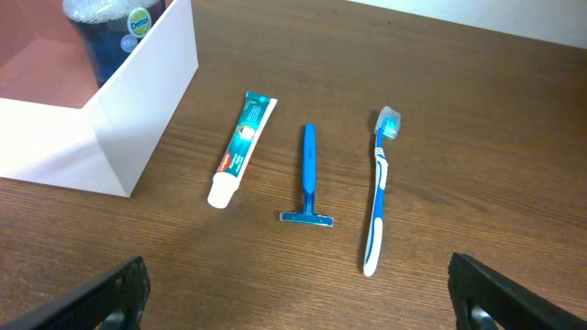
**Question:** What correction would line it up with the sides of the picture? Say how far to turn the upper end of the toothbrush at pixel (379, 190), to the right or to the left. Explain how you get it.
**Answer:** Ends: upper (386, 106); lower (371, 277)
Result: Turn it 5 deg to the left

